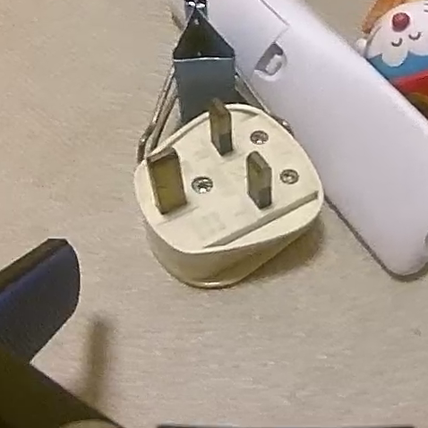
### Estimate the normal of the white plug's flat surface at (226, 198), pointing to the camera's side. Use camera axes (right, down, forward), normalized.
(-0.02, -0.51, -0.86)

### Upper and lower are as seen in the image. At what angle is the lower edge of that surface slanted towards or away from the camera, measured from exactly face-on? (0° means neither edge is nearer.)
towards by 32°

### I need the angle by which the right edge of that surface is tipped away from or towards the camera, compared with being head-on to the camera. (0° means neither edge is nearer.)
0°

